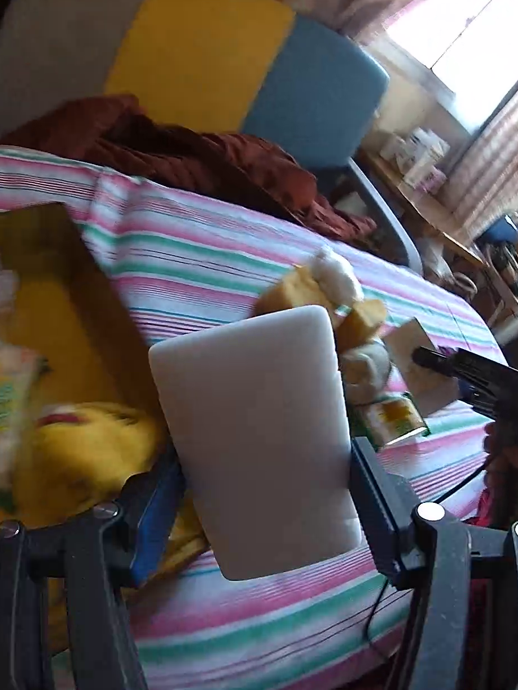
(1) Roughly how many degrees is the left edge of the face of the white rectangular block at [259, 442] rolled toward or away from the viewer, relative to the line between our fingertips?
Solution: 3° toward the viewer.
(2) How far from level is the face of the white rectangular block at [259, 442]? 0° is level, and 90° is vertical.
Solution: 49°.
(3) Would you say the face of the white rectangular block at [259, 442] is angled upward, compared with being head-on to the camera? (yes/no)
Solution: No.
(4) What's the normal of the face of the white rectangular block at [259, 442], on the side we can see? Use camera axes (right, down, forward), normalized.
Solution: [0.05, 0.08, -1.00]
